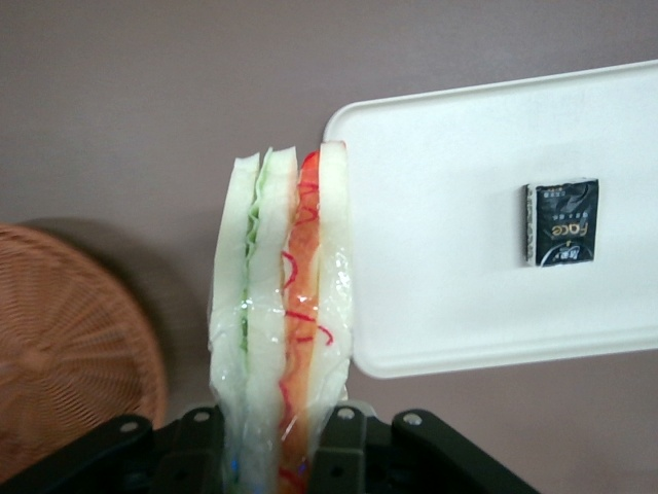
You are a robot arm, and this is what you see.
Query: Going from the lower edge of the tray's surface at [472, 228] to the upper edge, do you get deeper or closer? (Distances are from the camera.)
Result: Closer
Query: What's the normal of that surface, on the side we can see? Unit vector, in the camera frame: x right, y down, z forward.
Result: x=-0.03, y=0.21, z=-0.98
